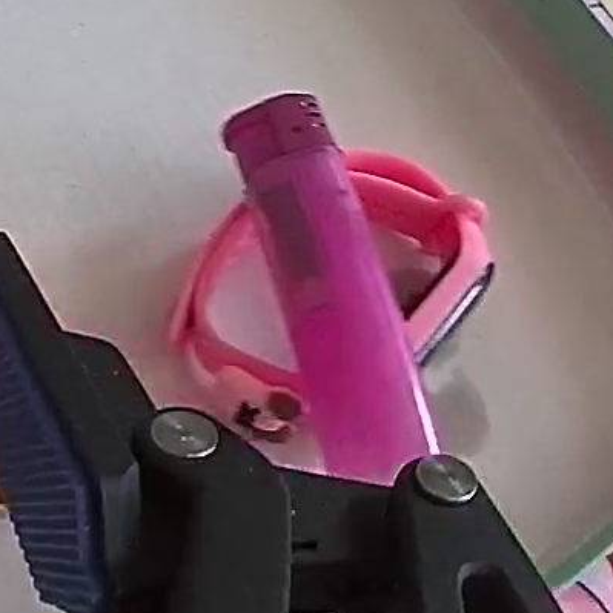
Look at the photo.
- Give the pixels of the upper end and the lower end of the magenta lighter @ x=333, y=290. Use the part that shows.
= x=266, y=99 and x=384, y=484
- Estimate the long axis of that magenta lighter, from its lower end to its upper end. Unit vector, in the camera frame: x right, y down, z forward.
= [-0.30, -0.87, 0.39]
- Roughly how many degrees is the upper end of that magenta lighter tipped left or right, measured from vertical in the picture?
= Left by 17°
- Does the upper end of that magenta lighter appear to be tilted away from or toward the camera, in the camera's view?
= Away from the camera
